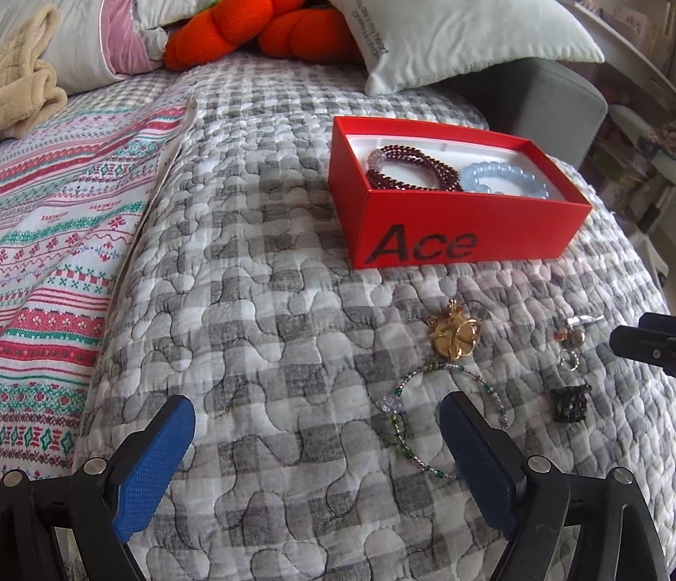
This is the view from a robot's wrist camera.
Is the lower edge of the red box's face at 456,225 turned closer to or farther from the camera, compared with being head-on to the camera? Farther.
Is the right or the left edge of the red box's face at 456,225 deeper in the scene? Right.
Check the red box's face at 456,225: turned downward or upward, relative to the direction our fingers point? Down.
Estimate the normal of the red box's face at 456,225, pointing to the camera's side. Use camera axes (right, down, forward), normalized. [0.18, 0.79, -0.59]
